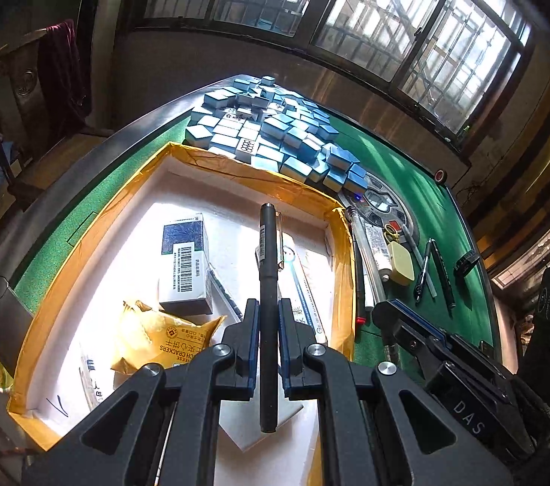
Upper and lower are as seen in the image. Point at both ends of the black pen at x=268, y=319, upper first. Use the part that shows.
x=267, y=203 and x=269, y=433
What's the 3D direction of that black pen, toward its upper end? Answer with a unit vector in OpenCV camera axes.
x=-0.02, y=-0.87, z=0.50
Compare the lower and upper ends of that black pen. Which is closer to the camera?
The lower end.
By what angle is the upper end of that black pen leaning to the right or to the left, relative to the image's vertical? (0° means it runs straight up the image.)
0°.
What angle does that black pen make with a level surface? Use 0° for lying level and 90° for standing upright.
10°.
